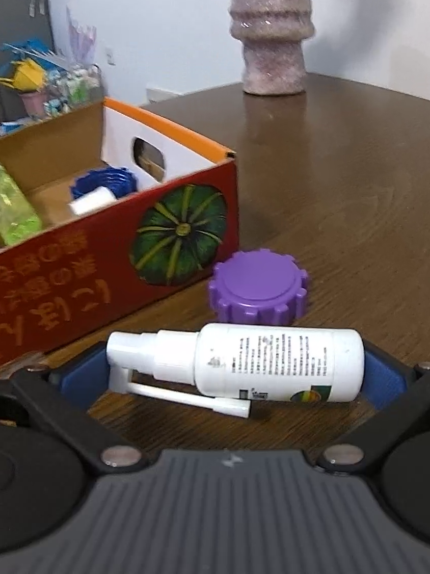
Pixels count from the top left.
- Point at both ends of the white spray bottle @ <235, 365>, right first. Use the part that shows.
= <365, 366> and <105, 355>
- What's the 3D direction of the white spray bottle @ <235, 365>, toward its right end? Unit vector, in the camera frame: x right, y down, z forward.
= x=0.98, y=0.01, z=-0.22
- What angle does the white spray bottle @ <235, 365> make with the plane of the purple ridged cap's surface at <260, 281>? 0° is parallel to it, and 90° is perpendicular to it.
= 4°
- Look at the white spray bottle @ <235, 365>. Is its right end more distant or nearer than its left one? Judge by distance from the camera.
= Nearer
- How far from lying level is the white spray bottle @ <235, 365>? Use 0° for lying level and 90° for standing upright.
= 3°
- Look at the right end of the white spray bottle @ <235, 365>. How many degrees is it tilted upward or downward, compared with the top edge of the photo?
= Down by 2°
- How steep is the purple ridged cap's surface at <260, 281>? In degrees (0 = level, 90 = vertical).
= 2°
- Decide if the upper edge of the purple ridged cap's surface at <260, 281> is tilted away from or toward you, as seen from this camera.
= Away
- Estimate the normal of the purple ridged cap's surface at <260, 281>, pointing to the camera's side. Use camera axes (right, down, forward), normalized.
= x=-0.08, y=-0.72, z=-0.69
